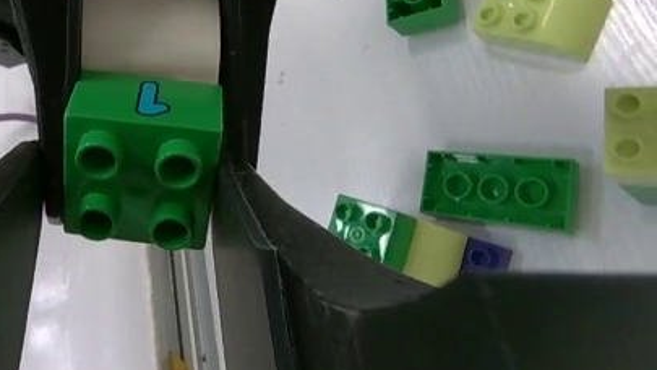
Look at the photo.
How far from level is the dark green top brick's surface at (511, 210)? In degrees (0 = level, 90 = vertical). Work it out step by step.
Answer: Normal (right, down, forward): x=-0.50, y=-0.23, z=-0.83
Up: x=-0.52, y=-0.21, z=-0.83
Result: 1 degree
